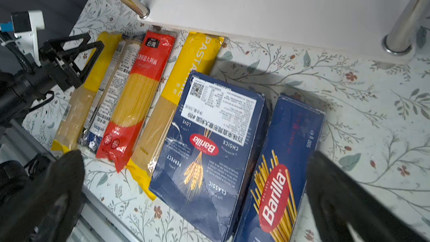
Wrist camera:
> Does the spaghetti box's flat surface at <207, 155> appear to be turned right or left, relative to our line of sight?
left
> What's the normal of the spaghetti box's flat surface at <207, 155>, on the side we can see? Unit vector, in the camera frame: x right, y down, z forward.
[-0.36, -0.08, -0.93]
